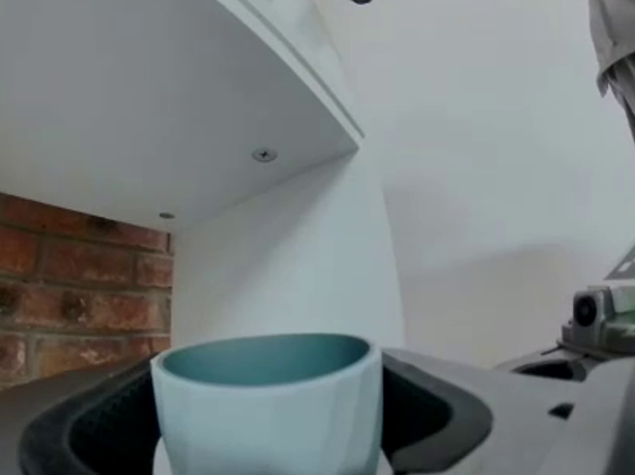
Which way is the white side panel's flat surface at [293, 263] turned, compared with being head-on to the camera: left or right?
Left
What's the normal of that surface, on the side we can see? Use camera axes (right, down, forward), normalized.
(-0.49, -0.16, -0.86)
